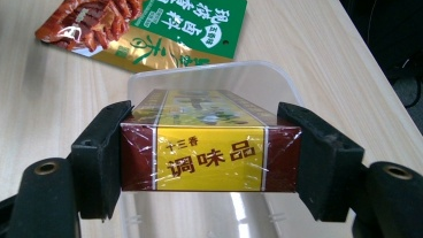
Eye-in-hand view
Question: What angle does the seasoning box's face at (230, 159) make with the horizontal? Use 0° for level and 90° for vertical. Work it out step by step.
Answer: Normal (right, down, forward): [0.18, 0.24, -0.96]
Up: [0.24, -0.40, -0.88]
Result: 38 deg

